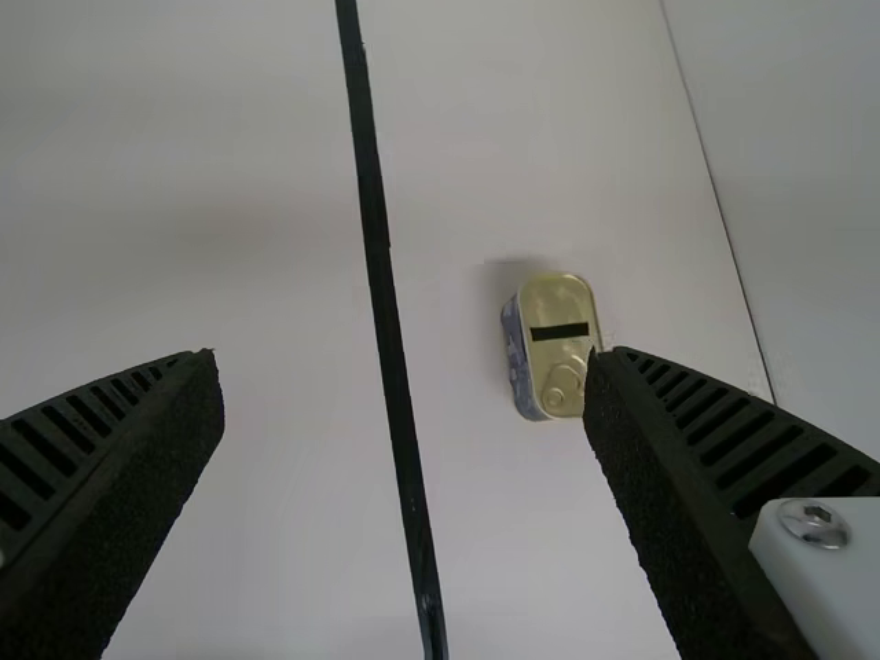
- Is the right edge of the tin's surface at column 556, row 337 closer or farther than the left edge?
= Farther.
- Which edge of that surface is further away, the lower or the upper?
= The upper edge.
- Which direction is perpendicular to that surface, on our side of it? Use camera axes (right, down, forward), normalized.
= (0.17, -0.23, -0.96)
